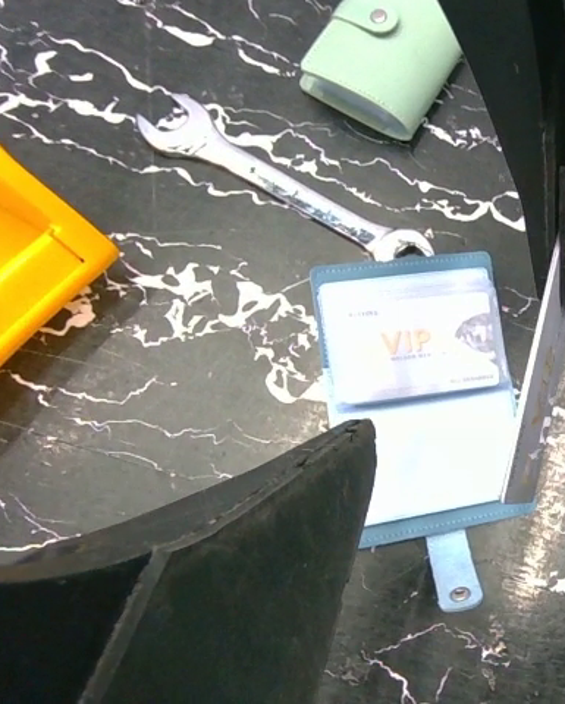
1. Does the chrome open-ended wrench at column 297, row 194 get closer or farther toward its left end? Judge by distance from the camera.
Farther
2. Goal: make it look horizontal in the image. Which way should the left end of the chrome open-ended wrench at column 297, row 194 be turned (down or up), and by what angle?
Turn it down by 30 degrees
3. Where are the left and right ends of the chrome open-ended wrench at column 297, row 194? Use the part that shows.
column 142, row 105 and column 425, row 268
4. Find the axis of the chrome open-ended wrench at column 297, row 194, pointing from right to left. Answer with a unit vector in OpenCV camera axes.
(-0.83, -0.50, 0.26)
